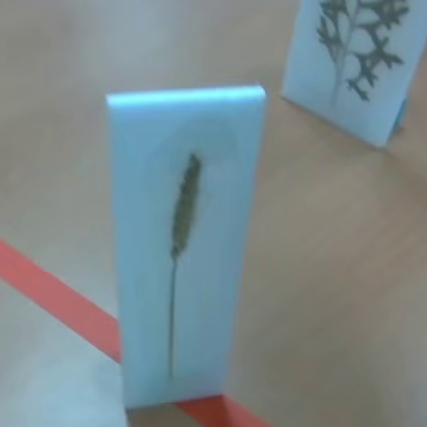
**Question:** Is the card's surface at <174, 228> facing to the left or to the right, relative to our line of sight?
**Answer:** Right

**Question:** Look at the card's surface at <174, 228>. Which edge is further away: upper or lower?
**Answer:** Lower

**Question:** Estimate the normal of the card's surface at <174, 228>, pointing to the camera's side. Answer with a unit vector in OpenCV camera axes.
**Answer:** (0.28, 0.58, -0.77)

